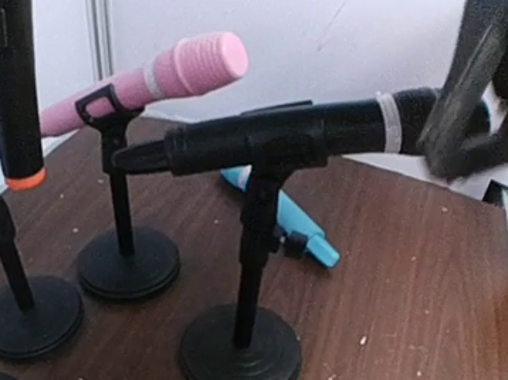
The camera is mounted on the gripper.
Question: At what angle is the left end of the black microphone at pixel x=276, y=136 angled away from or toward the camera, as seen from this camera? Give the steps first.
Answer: Ends: left x=113, y=167; right x=441, y=122
Axis, right to left (right, down, forward): x=-0.99, y=0.15, z=0.08
Result: away by 1°

